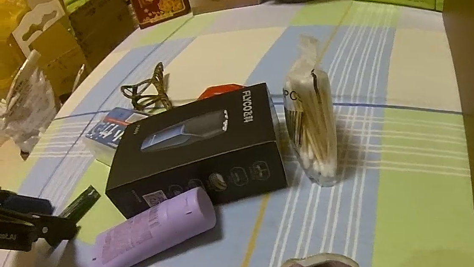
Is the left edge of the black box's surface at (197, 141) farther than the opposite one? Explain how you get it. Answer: Normal (right, down, forward): x=-0.27, y=-0.76, z=-0.60
Result: Yes.
